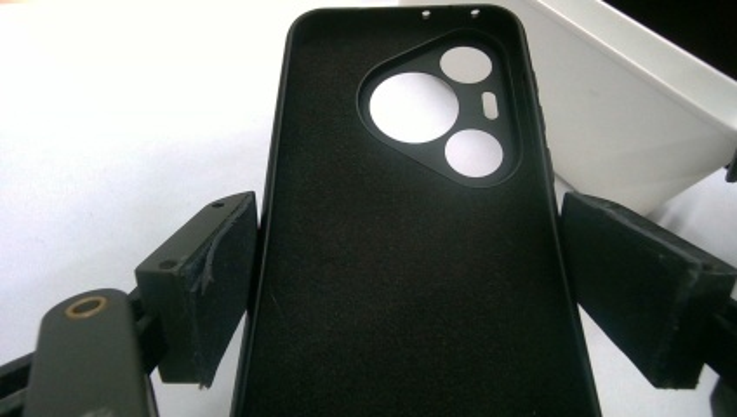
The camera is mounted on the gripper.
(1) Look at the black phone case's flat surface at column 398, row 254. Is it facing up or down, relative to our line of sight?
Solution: Up
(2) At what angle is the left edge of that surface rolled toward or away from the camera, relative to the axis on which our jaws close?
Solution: 0 degrees
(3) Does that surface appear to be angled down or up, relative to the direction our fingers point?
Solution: Up
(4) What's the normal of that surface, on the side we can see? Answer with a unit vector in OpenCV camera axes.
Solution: (-0.01, -0.43, -0.90)
